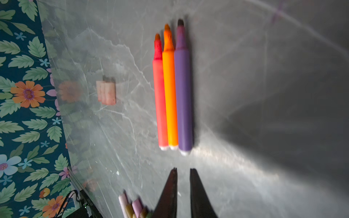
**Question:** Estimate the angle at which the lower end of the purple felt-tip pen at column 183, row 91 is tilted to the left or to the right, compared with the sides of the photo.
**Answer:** to the right by 3°

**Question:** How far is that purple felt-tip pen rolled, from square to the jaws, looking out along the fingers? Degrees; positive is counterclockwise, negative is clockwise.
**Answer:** 3

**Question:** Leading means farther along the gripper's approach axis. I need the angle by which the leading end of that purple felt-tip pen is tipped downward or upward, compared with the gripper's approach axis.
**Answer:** upward by 72°

